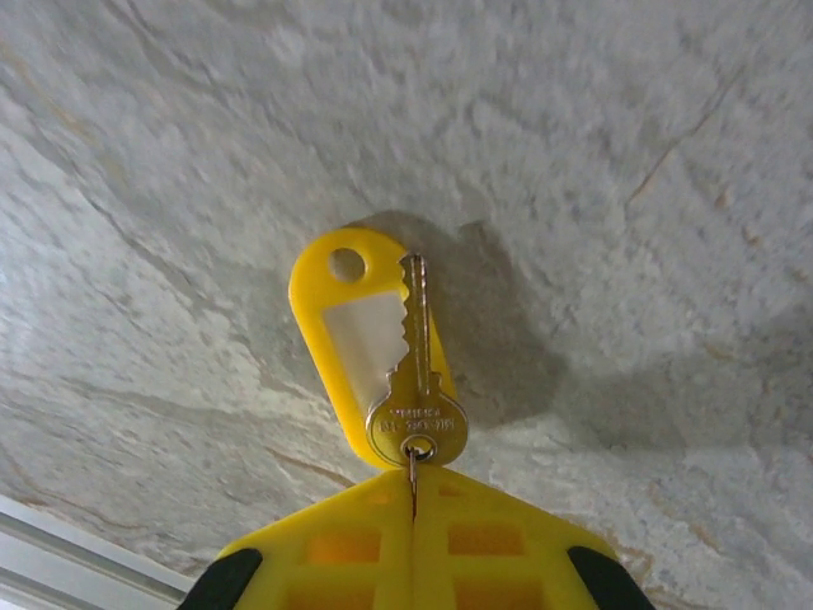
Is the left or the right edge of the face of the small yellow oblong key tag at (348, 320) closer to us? the right edge
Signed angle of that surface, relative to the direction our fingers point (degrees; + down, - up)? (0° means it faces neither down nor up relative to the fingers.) -2
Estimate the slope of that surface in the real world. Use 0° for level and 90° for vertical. 7 deg
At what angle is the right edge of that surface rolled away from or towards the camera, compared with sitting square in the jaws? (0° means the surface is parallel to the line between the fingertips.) 5 deg towards the camera
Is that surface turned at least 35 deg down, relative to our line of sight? no
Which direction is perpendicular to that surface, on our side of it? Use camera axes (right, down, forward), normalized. x=-0.09, y=0.40, z=-0.91
